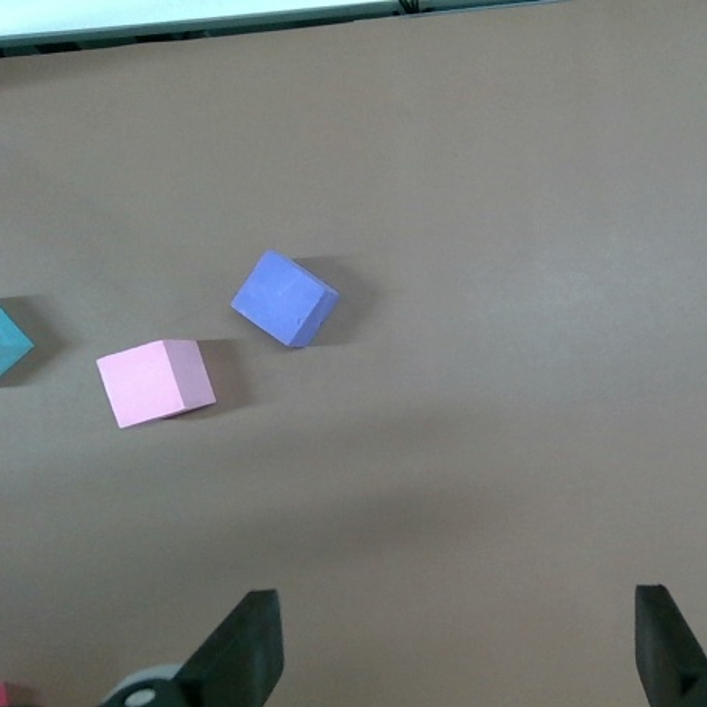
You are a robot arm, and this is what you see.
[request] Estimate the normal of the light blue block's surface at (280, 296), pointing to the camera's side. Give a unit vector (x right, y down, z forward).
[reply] [-0.22, 0.06, -0.97]
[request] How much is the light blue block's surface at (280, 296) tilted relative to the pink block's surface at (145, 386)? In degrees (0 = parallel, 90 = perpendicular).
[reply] 2°
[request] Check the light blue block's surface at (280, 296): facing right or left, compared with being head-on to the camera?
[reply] left
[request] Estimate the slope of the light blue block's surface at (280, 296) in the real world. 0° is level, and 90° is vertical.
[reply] 2°
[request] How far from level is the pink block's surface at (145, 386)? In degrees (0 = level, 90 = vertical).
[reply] 2°
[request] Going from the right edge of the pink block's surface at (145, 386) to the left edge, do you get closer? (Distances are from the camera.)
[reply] nope
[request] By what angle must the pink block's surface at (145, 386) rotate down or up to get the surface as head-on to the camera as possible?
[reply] turn it 5° up
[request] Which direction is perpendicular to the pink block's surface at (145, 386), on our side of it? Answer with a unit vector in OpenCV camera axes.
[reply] [-0.25, 0.03, -0.97]
